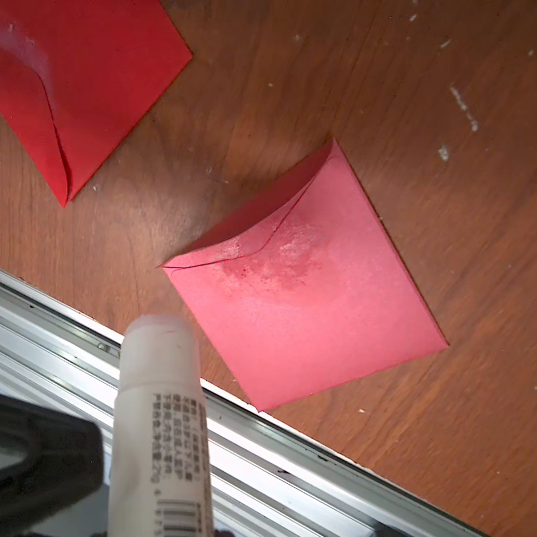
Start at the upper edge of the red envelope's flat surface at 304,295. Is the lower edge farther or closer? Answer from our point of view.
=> Farther.
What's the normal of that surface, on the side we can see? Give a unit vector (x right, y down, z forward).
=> (-0.19, 0.33, -0.92)
